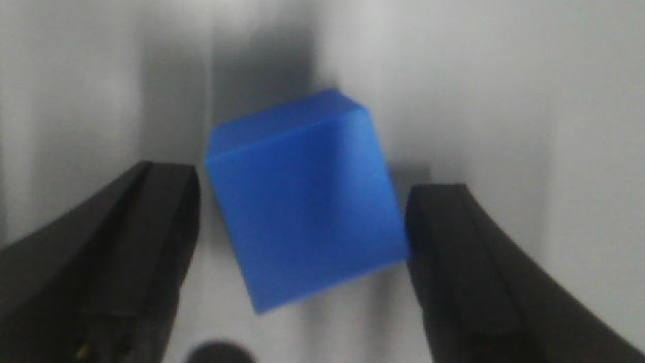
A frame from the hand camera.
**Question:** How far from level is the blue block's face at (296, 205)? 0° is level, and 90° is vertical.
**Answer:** 7 deg

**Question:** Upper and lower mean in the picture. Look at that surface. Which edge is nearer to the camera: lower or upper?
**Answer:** the upper edge

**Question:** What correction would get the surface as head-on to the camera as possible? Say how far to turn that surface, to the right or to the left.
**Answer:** turn it 6 deg to the left

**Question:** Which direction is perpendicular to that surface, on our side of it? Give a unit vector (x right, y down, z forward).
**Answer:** (0.16, 0.24, -0.96)

